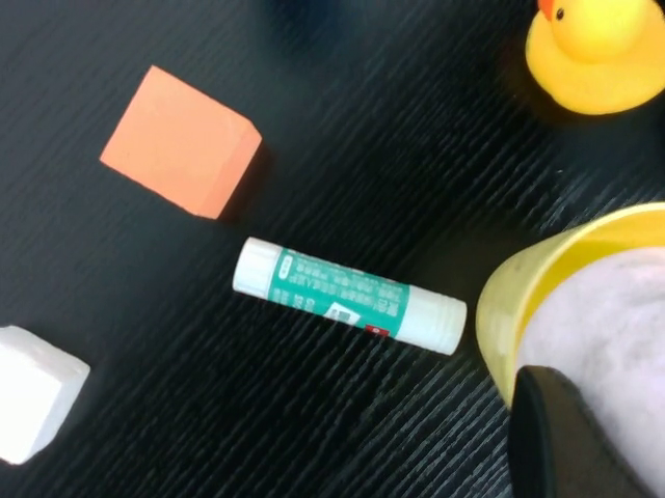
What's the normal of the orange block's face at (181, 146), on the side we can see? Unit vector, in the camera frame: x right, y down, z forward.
x=-0.04, y=-0.05, z=-1.00
